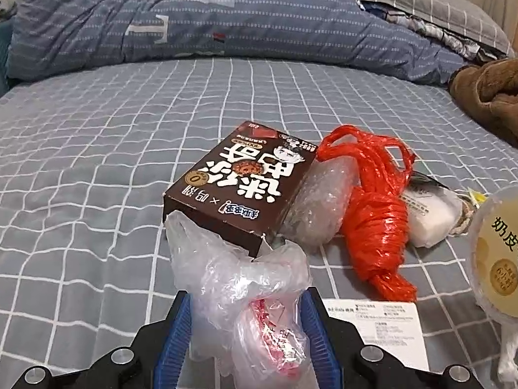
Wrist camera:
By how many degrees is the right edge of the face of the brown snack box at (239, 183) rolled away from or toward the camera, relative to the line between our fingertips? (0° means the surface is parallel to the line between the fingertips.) away by 4°
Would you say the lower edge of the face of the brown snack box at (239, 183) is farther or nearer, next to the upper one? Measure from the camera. nearer
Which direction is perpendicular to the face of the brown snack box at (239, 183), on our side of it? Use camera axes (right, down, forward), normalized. x=0.12, y=-0.74, z=-0.67
